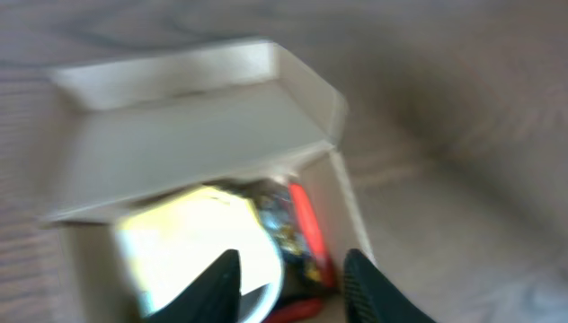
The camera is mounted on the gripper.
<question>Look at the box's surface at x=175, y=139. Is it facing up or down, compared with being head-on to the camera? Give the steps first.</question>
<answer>Normal (right, down, forward): x=-0.01, y=-0.77, z=-0.63
Result: Up.</answer>
